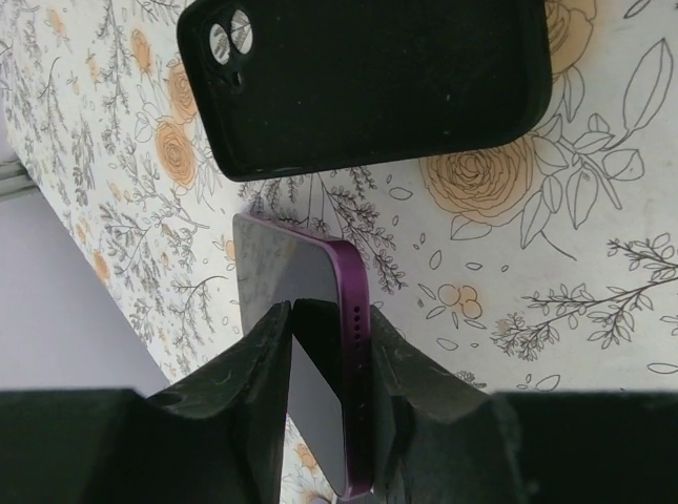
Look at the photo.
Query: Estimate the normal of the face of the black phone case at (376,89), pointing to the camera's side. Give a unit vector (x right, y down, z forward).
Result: [-0.65, 0.33, -0.68]
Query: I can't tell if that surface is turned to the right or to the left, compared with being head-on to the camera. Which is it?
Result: To the left
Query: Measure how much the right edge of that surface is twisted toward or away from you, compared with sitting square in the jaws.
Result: Toward me by 41 degrees
